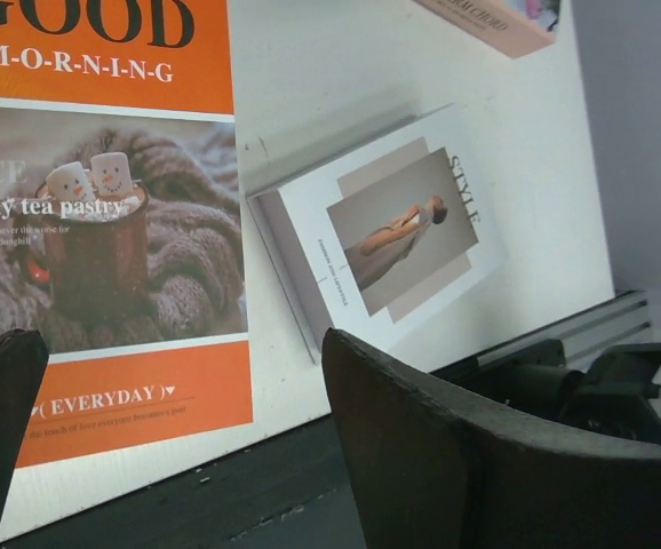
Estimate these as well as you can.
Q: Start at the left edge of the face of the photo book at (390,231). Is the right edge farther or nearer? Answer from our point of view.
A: Farther.
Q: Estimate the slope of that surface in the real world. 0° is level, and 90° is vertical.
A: 2 deg.
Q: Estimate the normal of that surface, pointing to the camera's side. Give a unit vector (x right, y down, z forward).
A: (0.66, -0.06, -0.75)
